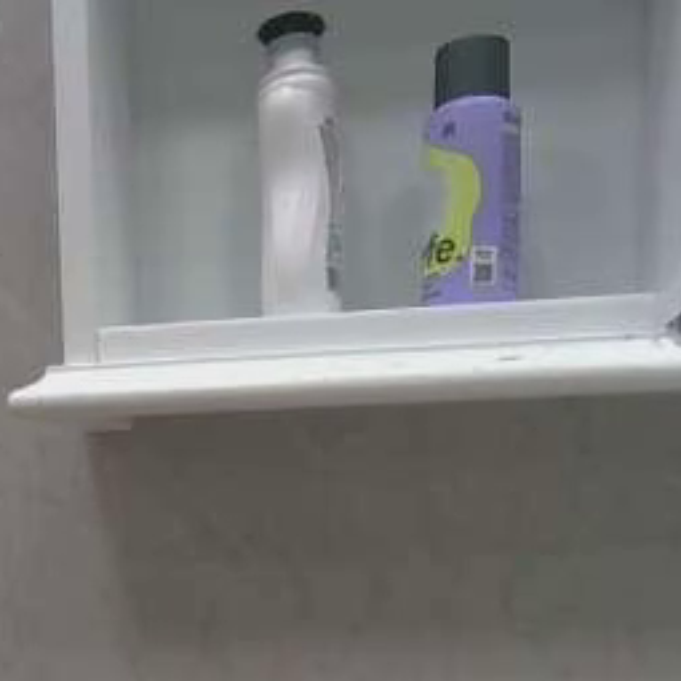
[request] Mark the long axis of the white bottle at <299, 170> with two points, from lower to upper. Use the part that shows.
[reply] <304, 313> and <293, 13>
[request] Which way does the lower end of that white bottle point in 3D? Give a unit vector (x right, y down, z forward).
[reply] [0.06, 0.98, -0.21]
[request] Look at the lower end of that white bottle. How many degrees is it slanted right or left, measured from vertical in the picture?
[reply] 2° right
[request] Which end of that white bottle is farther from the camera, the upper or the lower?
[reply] upper
